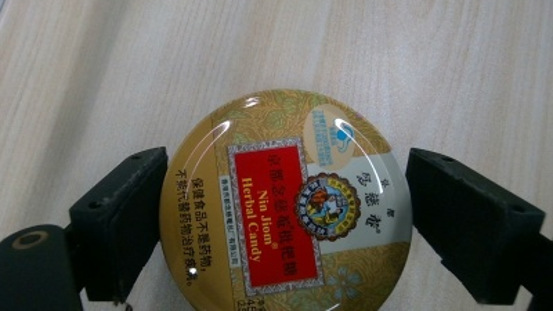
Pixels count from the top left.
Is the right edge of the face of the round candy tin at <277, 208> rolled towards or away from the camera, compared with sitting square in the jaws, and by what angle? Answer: 1 degree away from the camera
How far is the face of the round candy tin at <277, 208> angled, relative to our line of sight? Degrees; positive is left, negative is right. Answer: -4
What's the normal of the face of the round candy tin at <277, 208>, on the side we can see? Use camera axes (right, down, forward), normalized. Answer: x=0.07, y=-0.11, z=-0.99
